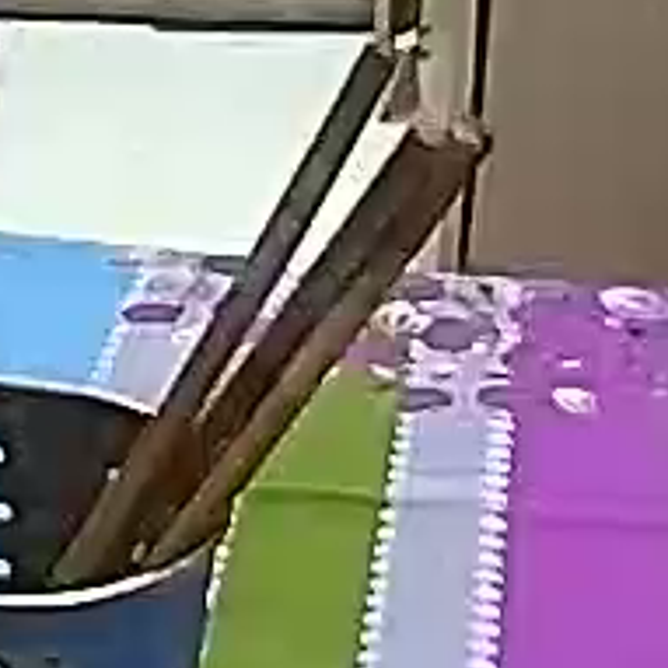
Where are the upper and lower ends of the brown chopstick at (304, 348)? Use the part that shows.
(457, 120) and (142, 571)

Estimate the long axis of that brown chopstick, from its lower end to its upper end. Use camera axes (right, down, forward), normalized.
x=0.53, y=-0.76, z=-0.37

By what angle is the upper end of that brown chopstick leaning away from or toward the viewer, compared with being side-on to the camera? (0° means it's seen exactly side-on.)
23 deg toward the viewer

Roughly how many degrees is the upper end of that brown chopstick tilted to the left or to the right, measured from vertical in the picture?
35 deg to the right

